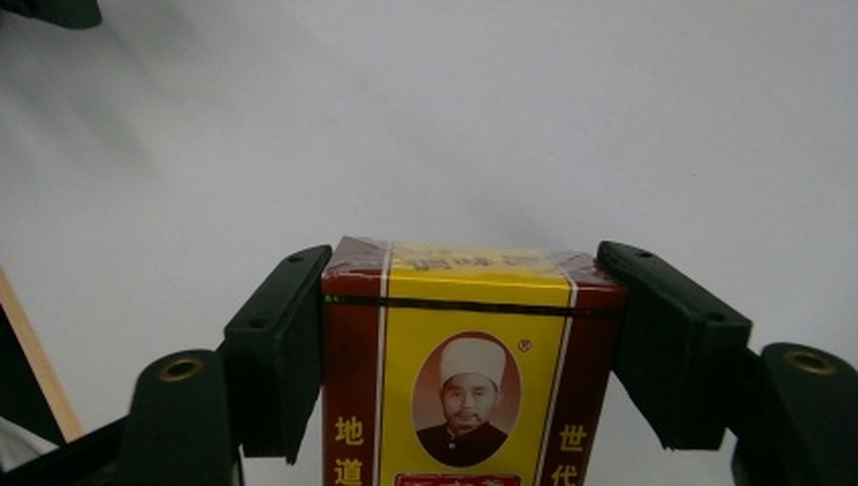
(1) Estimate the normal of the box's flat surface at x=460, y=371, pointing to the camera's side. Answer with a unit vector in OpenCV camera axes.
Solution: x=0.05, y=0.22, z=-0.97
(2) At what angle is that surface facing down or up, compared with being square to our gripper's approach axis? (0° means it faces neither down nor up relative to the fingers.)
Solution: 5 degrees up
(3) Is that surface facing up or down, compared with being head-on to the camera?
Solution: down
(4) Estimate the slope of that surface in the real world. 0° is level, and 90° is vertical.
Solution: 35 degrees
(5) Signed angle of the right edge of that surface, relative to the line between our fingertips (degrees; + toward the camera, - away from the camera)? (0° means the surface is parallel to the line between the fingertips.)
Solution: -2
